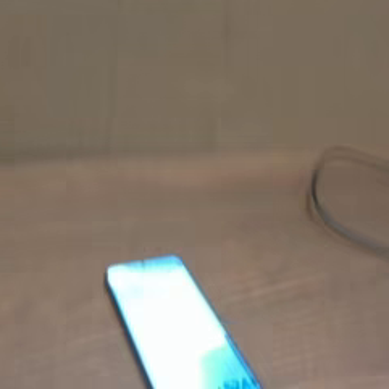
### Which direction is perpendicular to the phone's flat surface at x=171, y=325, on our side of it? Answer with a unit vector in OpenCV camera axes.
[0.12, -0.85, -0.51]

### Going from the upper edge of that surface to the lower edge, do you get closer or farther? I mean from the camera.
closer

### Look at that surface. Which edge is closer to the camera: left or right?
left

